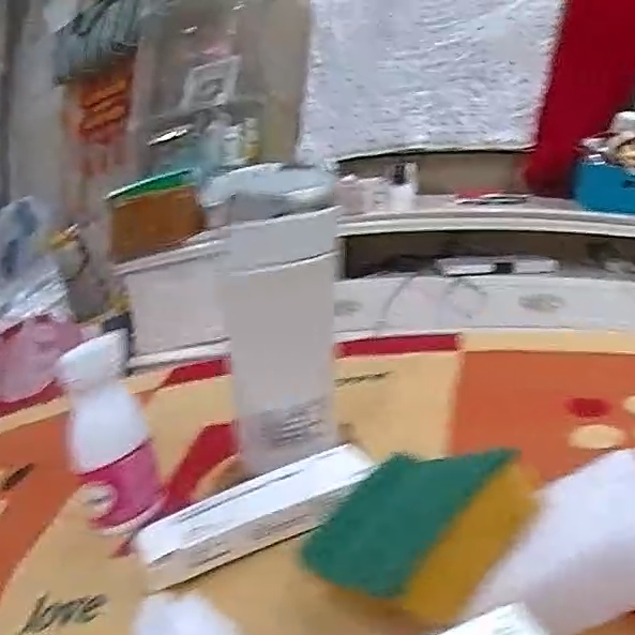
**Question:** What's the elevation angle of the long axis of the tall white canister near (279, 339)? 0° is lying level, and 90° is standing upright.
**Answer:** 87 degrees.

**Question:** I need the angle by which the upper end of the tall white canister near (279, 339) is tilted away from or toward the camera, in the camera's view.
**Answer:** 16 degrees toward.

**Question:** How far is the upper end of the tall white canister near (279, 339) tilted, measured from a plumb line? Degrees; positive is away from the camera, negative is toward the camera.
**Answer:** 0

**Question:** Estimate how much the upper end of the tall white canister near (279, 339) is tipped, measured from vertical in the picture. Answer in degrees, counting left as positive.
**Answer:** 2

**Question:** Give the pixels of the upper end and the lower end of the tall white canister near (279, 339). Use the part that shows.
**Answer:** (281, 212) and (288, 468)

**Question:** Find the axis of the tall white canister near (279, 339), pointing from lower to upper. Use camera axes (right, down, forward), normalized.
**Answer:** x=-0.06, y=-0.97, z=-0.25

